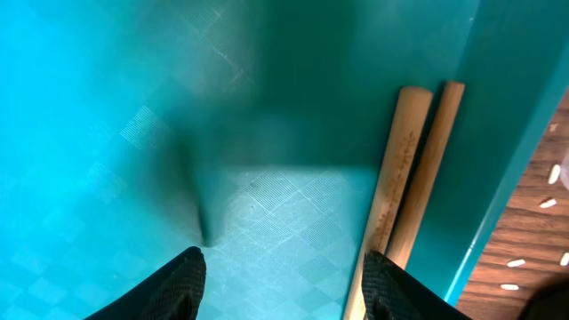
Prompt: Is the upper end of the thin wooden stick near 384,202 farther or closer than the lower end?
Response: closer

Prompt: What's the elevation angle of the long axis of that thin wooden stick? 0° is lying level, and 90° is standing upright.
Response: 2 degrees

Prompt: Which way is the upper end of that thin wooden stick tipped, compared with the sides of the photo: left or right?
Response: right

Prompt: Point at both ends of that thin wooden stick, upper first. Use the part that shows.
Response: 422,88 and 344,319

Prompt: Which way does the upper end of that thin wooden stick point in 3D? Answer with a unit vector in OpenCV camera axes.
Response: [0.09, -0.87, -0.49]

